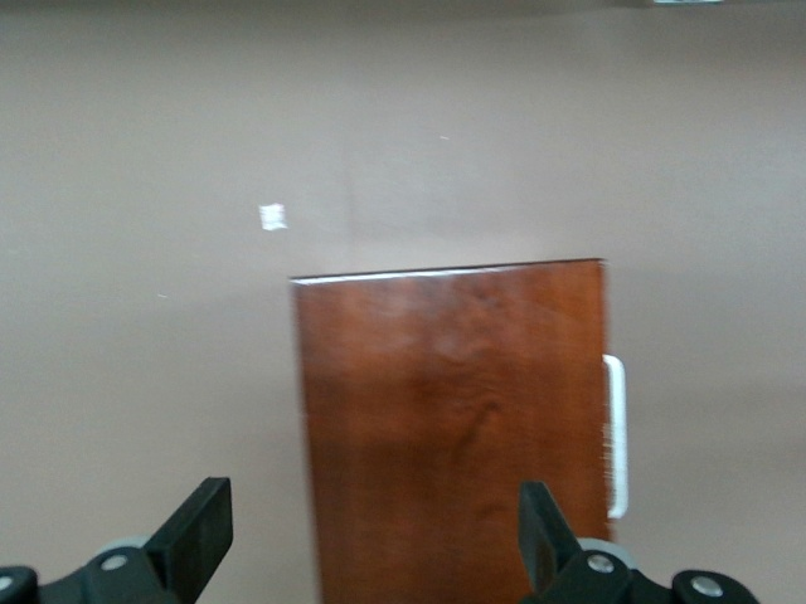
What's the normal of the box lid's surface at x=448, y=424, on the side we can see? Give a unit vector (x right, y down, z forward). x=0.04, y=0.06, z=-1.00
